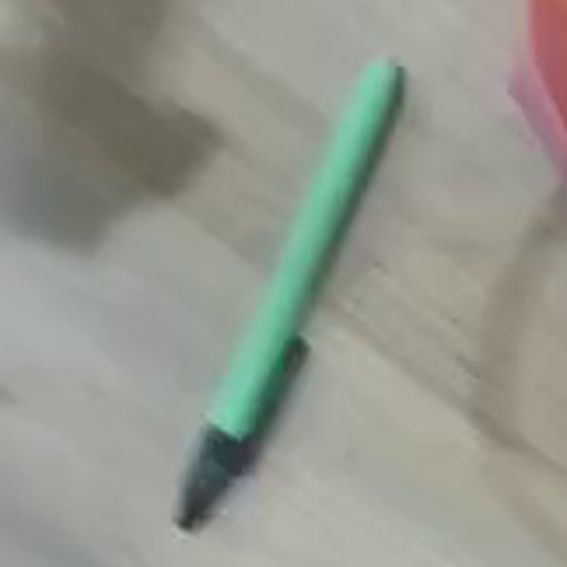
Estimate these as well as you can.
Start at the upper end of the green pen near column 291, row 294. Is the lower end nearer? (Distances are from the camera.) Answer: No.
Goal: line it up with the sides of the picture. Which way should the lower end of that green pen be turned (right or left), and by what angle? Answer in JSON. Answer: {"turn": "right", "degrees": 23}
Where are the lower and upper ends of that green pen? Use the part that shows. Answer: column 189, row 529 and column 391, row 63
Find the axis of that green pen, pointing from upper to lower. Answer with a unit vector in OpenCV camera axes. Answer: x=-0.37, y=0.89, z=0.26
